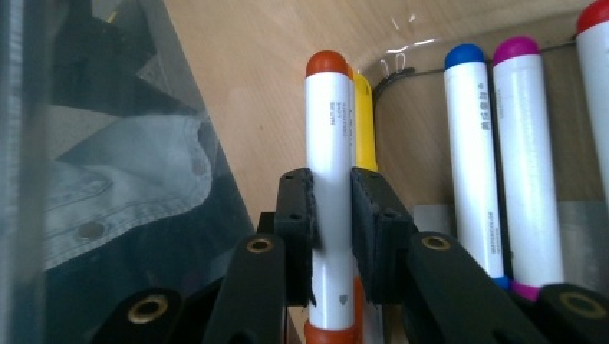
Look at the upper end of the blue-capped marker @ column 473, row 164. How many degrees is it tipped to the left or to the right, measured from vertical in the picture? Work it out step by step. Ends: upper column 461, row 44; lower column 485, row 287
Result: 6 deg left
